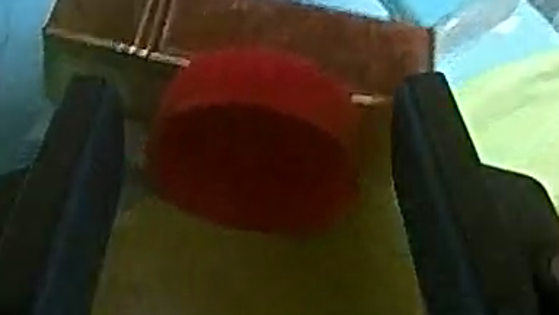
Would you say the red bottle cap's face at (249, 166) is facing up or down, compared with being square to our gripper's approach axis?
down
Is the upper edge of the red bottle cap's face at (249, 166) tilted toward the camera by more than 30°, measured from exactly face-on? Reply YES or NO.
YES
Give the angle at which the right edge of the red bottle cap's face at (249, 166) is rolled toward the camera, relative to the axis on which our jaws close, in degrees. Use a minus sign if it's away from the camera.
7
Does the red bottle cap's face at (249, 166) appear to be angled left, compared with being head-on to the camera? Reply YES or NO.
YES
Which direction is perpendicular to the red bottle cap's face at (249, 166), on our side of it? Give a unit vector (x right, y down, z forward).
x=-0.10, y=0.72, z=-0.69
